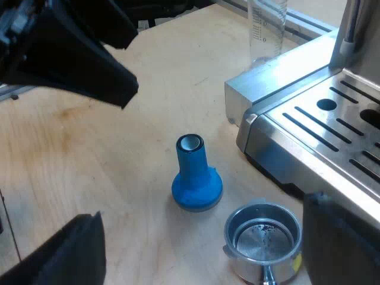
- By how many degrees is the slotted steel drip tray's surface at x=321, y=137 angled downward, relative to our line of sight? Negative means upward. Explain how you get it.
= Normal (right, down, forward): [-0.13, -0.71, -0.69]
Result: -46
